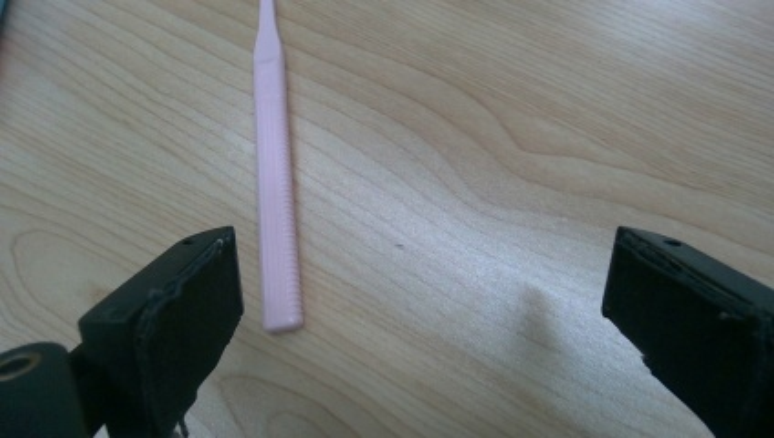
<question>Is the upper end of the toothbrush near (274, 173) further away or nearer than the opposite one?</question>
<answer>Further away</answer>
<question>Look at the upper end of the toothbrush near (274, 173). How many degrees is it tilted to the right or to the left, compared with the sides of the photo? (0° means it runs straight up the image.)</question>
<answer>To the left by 2 deg</answer>
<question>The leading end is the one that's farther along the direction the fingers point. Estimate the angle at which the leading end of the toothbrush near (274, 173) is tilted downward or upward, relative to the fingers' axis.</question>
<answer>Upward by 54 deg</answer>
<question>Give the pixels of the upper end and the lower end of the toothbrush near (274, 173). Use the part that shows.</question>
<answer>(267, 0) and (281, 331)</answer>
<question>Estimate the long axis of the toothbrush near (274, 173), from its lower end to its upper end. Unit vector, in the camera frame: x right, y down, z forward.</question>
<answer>(-0.13, -0.94, 0.30)</answer>
